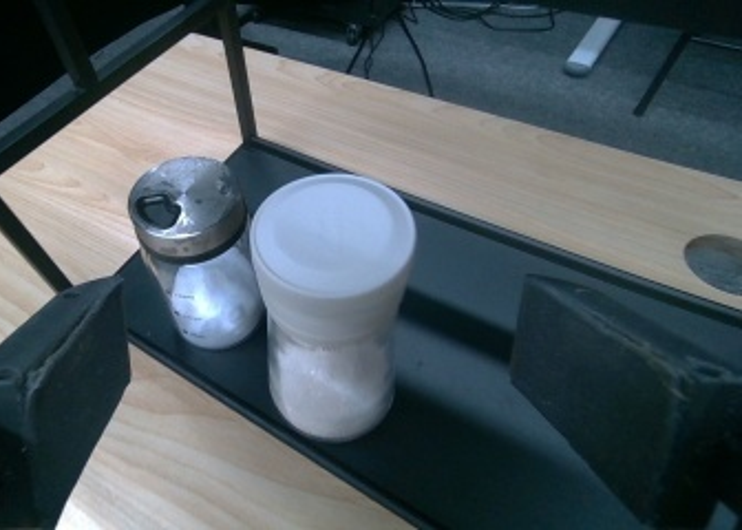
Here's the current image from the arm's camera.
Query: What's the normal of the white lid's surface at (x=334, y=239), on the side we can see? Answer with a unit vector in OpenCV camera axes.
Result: x=0.06, y=-0.59, z=-0.80
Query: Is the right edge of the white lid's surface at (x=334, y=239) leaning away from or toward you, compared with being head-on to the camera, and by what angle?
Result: 0 degrees
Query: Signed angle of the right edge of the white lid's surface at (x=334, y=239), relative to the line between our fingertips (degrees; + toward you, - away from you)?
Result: 6
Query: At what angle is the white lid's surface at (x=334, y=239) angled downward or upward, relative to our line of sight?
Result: upward by 39 degrees
